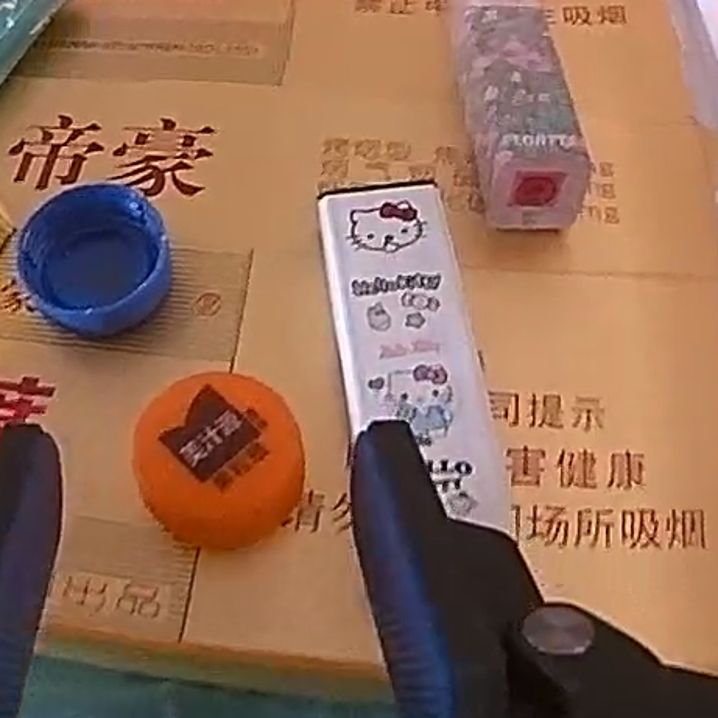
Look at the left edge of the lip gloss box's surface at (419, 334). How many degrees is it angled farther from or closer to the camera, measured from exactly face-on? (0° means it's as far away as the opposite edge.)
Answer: 3 degrees closer to the camera
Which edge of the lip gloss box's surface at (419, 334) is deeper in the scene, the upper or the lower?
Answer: The upper edge
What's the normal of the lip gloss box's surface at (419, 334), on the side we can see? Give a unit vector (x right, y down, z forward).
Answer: x=0.00, y=-0.48, z=-0.88
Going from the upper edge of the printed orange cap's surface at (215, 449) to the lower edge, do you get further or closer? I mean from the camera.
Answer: Closer
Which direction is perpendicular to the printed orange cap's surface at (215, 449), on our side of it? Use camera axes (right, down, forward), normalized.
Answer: x=0.00, y=-0.46, z=-0.89
